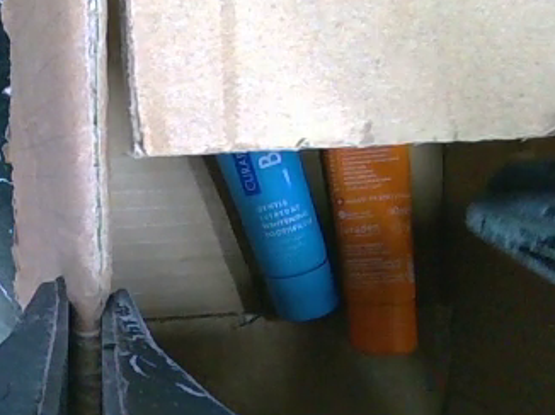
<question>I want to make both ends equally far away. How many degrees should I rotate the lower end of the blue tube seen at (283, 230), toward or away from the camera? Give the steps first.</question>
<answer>Ends: lower (311, 319); upper (255, 142)
Axis, upper to lower (right, down, forward): (0.29, 0.93, 0.23)
Result: Turn it 15° toward the camera.</answer>
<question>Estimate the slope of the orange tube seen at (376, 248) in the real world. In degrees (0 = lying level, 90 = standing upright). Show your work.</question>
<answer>Ends: lower (387, 354); upper (365, 146)
Axis, upper to lower (right, down, forward): (0.12, 0.99, 0.12)
Up: (0.36, 0.08, -0.93)
Result: 0°.</answer>
